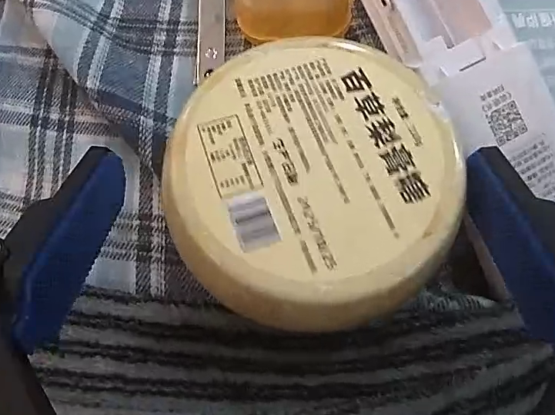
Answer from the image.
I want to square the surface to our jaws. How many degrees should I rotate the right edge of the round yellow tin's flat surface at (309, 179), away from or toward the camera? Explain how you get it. Normal (right, down, forward): (-0.03, -0.27, -0.96)
Line between the fingertips: (1.00, 0.01, -0.02)
Result: turn it 1° away from the camera
